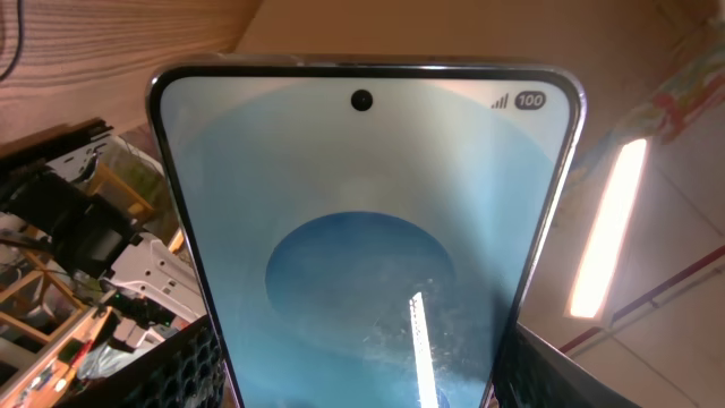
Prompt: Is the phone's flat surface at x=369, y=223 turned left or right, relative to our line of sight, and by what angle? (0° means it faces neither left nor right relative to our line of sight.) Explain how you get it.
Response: Normal (right, down, forward): [-0.05, 0.49, -0.87]
Result: Left by 2°

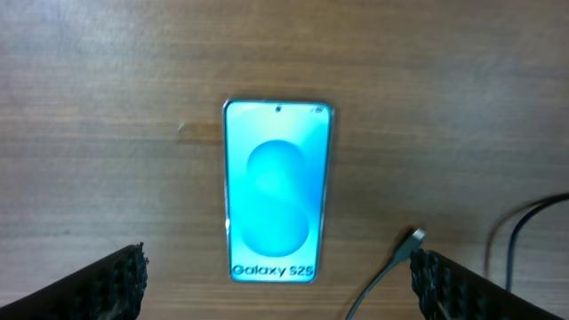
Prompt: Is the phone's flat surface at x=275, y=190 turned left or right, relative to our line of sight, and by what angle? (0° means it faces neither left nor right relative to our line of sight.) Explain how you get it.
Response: Normal (right, down, forward): [0.02, 0.34, -0.94]
Result: 0°

